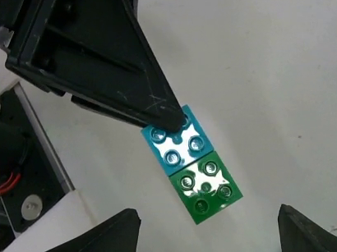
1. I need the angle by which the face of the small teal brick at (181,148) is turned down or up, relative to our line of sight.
9° up
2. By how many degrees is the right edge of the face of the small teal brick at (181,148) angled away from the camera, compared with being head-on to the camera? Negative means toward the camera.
-6
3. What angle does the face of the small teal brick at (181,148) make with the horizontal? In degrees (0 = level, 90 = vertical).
23°
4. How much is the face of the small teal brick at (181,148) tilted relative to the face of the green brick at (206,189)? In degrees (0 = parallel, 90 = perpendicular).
2°
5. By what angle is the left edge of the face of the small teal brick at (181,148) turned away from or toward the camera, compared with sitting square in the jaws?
2° toward
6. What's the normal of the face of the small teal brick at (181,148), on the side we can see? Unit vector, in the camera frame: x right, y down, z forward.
x=-0.13, y=-0.22, z=-0.97
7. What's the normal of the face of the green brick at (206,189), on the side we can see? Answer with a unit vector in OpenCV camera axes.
x=-0.14, y=-0.25, z=-0.96
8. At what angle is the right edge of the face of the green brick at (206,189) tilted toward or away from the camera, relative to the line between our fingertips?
1° away
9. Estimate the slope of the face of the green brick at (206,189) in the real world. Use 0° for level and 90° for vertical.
21°
